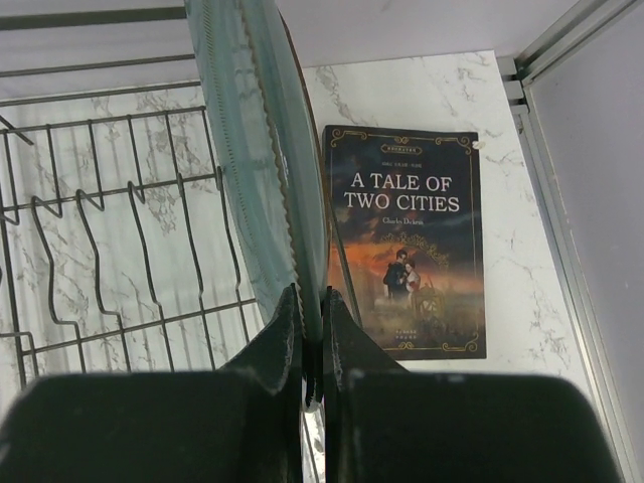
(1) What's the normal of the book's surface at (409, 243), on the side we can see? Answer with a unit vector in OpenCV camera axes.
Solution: [0.14, -0.14, -0.98]
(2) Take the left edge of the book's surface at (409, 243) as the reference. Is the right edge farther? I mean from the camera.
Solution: yes
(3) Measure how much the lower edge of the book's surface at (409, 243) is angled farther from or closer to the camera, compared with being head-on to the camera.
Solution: 8° closer
